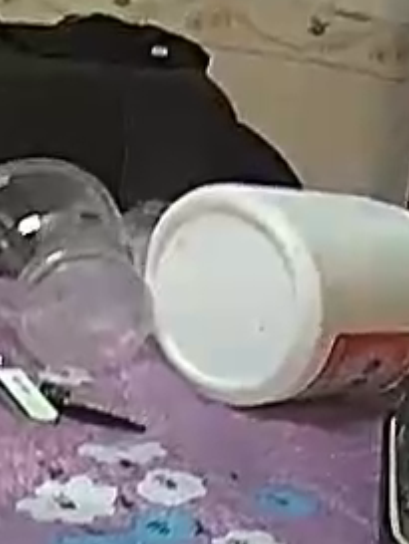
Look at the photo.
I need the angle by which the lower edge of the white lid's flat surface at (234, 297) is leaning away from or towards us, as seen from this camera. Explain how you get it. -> Normal (right, down, forward): [-0.64, 0.03, -0.77]
Result: 3 deg away
